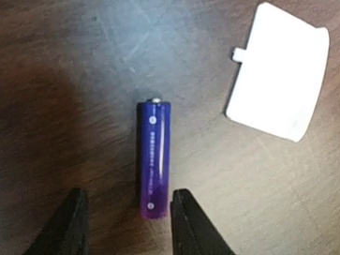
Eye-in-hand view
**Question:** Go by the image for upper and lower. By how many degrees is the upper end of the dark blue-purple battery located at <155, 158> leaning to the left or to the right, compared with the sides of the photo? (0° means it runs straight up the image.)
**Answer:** 1° right.

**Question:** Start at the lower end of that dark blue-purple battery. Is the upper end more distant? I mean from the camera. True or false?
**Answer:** False.

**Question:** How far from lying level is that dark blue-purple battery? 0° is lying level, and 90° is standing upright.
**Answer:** 4°.

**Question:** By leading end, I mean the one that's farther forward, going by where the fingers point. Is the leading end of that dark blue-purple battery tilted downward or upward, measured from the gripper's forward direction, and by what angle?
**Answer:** 64° up.

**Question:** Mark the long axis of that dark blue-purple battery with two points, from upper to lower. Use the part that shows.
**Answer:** <155, 98> and <153, 219>

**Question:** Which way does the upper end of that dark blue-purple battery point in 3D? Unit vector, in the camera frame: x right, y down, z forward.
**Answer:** x=0.01, y=-0.97, z=-0.24

